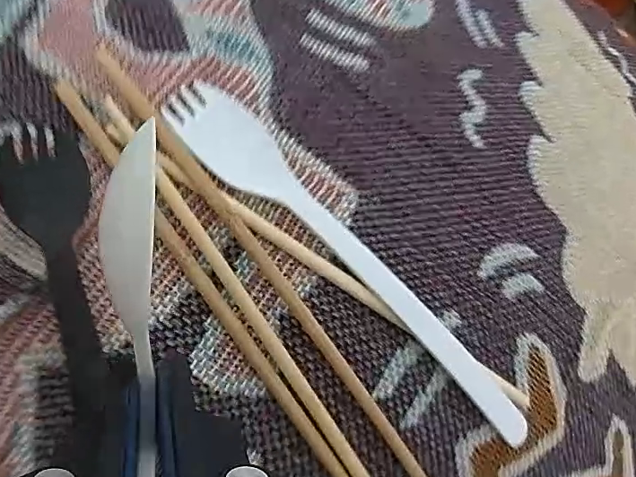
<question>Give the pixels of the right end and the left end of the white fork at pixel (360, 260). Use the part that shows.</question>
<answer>(526, 439) and (177, 92)</answer>
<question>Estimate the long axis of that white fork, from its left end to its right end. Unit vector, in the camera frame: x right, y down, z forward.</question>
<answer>(0.73, 0.69, 0.01)</answer>
